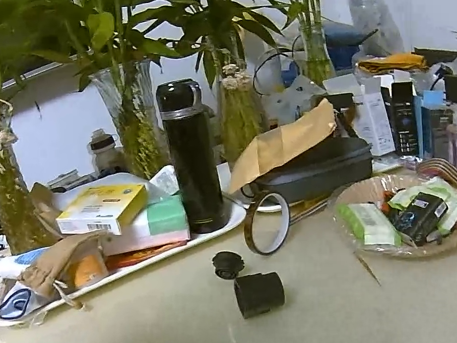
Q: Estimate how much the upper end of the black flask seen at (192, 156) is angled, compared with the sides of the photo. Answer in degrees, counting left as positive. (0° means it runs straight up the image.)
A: 12
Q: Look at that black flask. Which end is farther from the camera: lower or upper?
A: the lower end
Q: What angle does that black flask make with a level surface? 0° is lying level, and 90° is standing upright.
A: 87°
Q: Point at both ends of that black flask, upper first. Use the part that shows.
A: (175, 80) and (209, 232)
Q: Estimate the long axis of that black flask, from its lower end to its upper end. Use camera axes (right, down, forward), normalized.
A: (-0.16, -0.94, -0.29)
